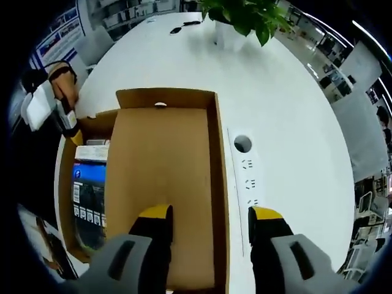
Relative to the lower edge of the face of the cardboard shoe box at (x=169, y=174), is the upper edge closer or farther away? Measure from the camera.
farther away
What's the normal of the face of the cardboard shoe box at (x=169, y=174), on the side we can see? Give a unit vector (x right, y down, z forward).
(0.11, -0.35, -0.93)
